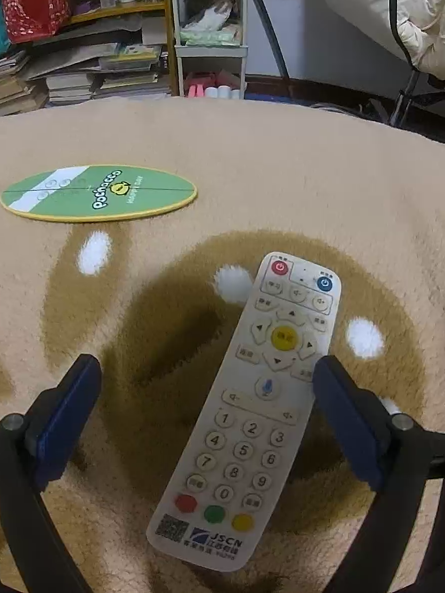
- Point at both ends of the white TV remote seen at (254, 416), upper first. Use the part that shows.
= (301, 257) and (191, 564)
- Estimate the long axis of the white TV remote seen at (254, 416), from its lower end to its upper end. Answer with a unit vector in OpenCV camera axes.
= x=0.33, y=-0.84, z=0.44
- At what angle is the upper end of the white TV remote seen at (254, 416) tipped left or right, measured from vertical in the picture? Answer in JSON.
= {"direction": "right", "degrees": 20}
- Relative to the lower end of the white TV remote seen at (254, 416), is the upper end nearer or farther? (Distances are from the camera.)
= Farther.
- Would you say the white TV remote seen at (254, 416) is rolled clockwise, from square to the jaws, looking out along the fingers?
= Yes.
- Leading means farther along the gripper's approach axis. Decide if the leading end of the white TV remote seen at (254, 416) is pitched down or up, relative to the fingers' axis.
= Up.
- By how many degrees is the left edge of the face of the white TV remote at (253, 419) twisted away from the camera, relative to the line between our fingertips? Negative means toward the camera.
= 4
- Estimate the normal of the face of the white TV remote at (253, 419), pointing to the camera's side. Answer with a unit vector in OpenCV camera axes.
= x=-0.02, y=-0.47, z=-0.88
